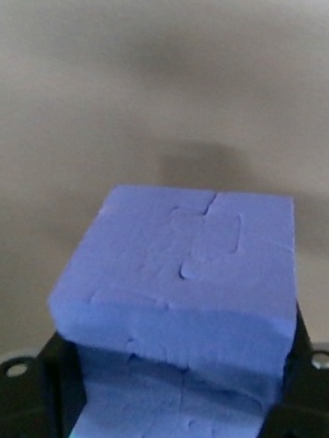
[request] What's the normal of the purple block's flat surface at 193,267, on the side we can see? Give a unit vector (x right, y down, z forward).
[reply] (-0.06, -0.84, -0.53)
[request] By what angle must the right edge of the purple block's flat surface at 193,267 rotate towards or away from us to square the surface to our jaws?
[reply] 0°
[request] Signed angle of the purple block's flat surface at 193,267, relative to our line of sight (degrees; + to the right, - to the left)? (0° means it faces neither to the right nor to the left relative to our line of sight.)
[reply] -3
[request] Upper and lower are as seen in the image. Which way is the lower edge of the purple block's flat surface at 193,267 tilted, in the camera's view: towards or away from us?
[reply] Towards us
